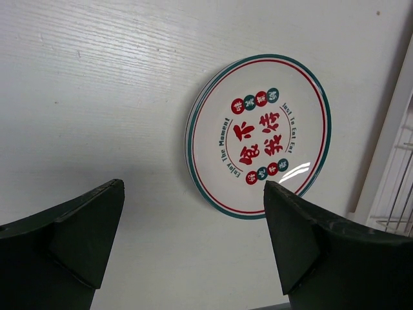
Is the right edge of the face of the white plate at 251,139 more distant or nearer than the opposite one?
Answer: more distant
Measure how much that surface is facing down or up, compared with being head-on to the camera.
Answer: 12 deg down
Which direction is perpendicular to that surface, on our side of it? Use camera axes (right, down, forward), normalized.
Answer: x=0.38, y=0.23, z=-0.90
